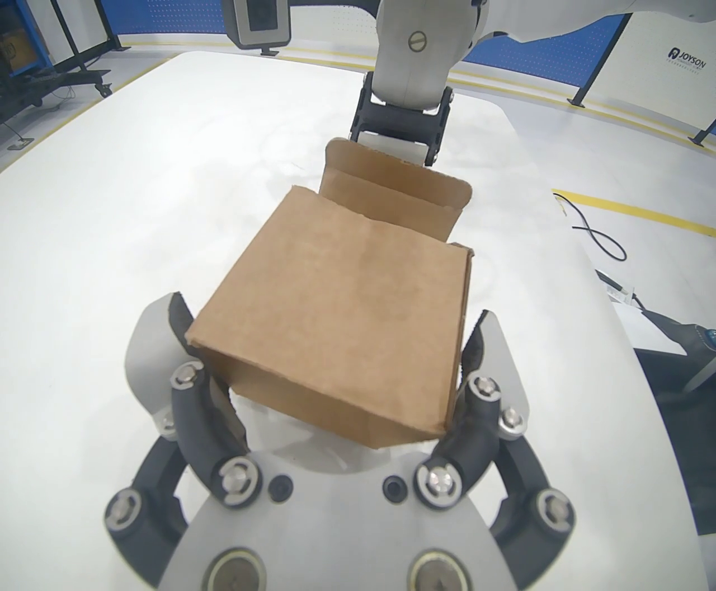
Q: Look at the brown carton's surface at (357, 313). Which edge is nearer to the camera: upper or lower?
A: The lower edge
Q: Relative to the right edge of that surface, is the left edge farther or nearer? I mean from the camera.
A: Nearer
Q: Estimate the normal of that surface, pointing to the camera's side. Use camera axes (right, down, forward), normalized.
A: [0.32, -0.54, -0.78]
